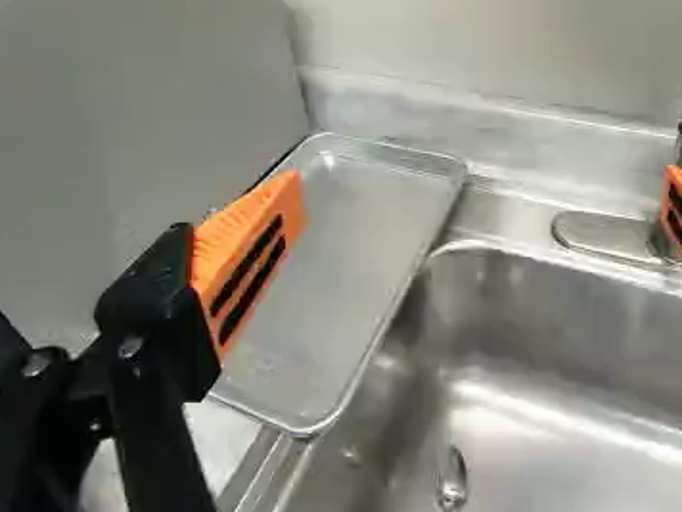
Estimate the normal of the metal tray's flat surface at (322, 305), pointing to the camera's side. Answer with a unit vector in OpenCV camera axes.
x=-0.22, y=-0.66, z=-0.72

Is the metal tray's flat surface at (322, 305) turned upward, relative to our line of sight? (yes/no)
Yes

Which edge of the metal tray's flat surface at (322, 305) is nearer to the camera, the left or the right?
Right

